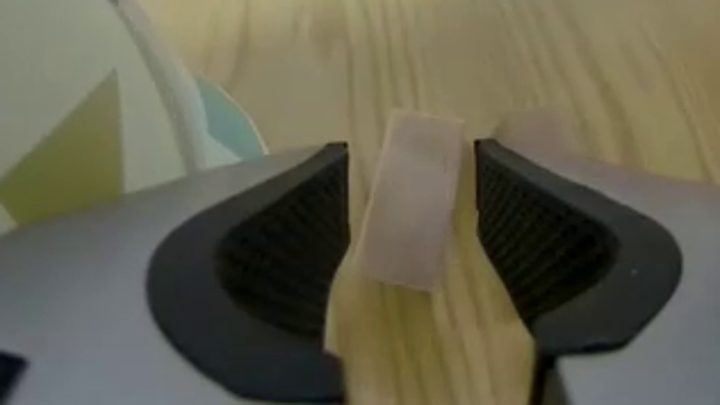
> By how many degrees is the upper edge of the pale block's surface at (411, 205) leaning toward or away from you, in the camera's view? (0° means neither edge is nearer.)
3° away
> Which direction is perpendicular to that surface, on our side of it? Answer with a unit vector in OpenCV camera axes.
[-0.18, -0.06, -0.98]
